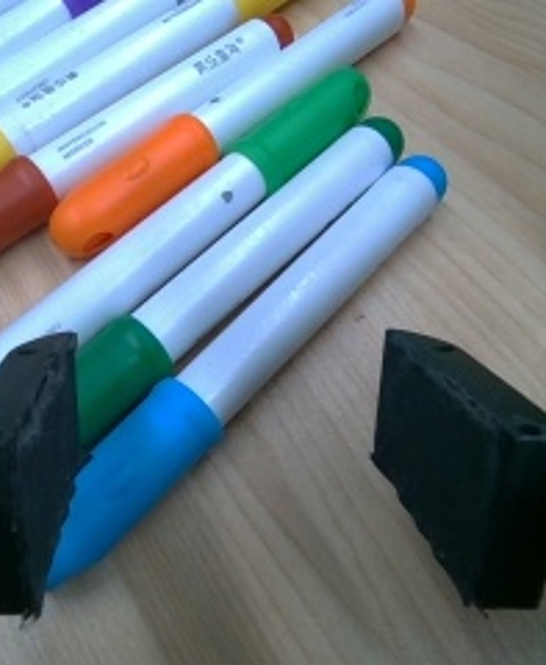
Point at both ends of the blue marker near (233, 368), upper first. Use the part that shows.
(434, 160) and (34, 571)
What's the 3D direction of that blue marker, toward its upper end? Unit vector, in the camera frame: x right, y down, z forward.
(0.62, -0.65, 0.44)
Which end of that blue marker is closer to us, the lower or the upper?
lower
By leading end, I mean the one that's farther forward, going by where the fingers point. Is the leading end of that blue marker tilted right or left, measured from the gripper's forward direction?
right
